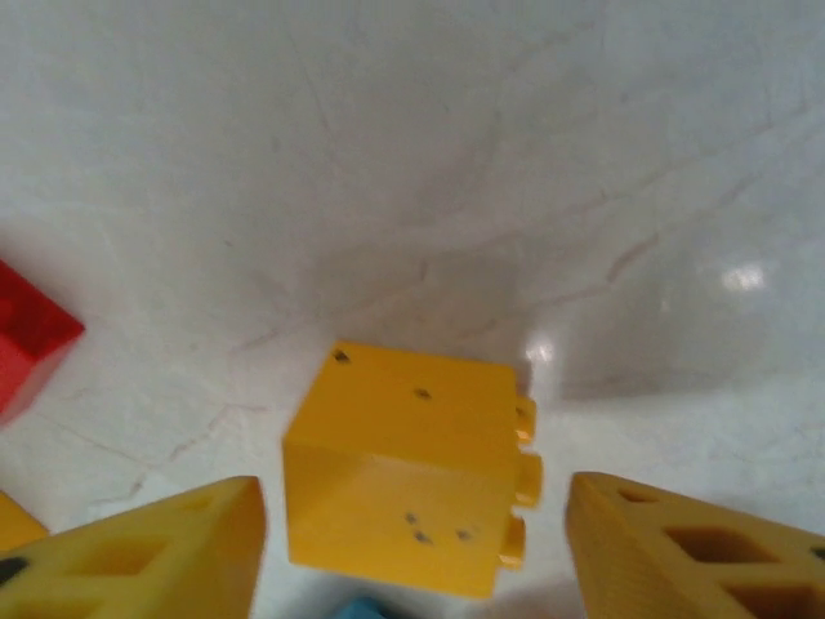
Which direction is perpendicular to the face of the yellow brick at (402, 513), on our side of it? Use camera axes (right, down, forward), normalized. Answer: x=-0.17, y=0.41, z=-0.89
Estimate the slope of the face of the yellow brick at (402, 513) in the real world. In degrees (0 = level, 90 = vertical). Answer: 2 degrees
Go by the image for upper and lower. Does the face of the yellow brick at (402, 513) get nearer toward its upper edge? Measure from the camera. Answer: yes
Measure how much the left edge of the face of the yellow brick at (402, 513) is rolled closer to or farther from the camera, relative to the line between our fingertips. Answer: farther by 10 degrees
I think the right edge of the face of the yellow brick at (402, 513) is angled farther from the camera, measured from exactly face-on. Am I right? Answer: no
